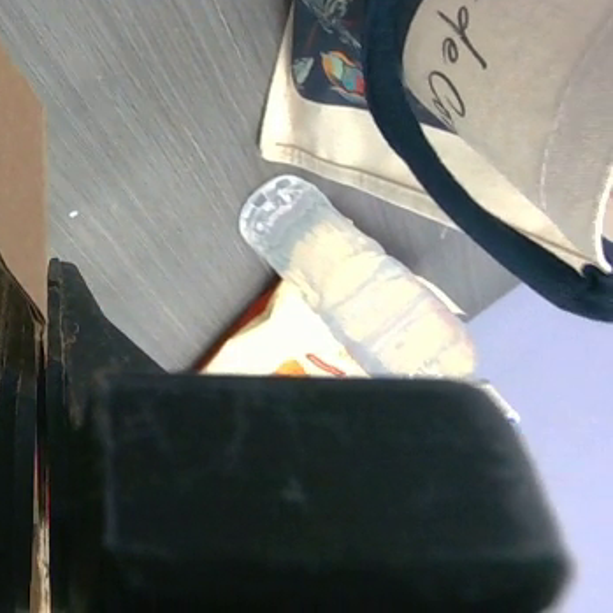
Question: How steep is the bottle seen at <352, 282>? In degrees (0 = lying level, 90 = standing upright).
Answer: 88°

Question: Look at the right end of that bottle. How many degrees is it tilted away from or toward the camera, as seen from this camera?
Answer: Toward the camera by 27°

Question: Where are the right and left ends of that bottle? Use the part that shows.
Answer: <460, 386> and <257, 190>

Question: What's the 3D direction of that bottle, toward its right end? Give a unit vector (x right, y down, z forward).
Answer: [0.59, 0.67, -0.46]

